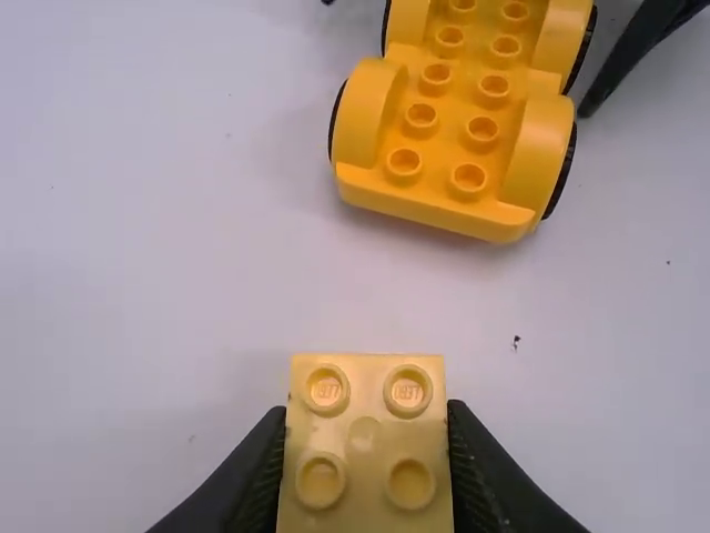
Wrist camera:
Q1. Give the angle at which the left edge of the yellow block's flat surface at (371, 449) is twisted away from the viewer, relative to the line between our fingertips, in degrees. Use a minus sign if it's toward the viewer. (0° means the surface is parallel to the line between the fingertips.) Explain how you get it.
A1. Normal (right, down, forward): (-0.05, -0.43, -0.90)
Line between the fingertips: (1.00, -0.01, -0.03)
Result: 1

